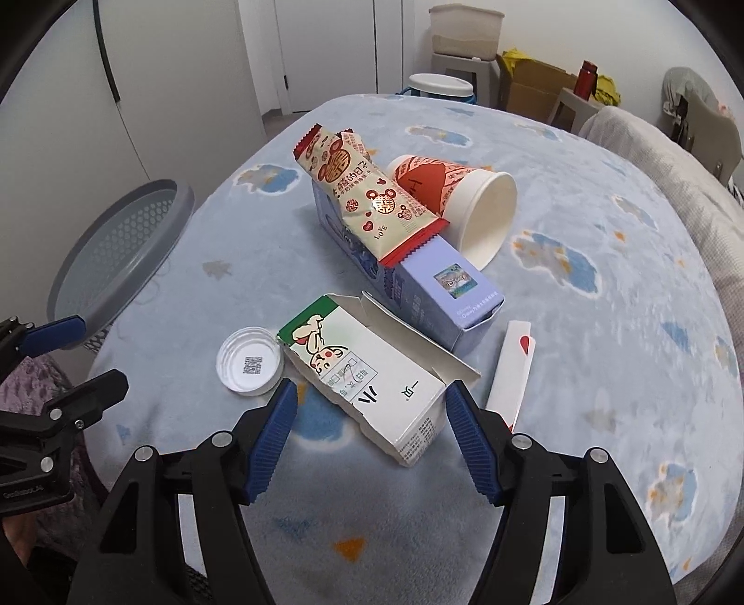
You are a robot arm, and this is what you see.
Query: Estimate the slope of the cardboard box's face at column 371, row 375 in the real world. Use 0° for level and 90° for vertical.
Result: 2 deg
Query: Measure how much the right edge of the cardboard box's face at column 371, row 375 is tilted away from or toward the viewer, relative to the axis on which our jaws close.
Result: Toward the viewer by 4 deg
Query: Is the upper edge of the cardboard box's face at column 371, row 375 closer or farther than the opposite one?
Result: Farther
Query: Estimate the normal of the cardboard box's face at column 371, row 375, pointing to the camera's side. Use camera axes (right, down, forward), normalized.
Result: (-0.07, -0.56, -0.83)
